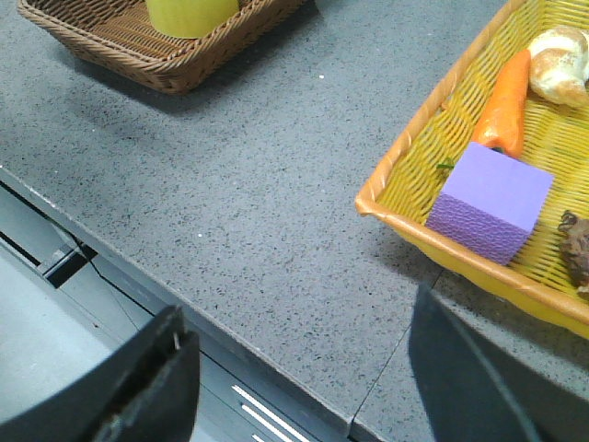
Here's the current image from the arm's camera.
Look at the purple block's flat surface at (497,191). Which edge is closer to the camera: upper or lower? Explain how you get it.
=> Normal (right, down, forward): (0.04, -0.59, -0.81)
Result: lower
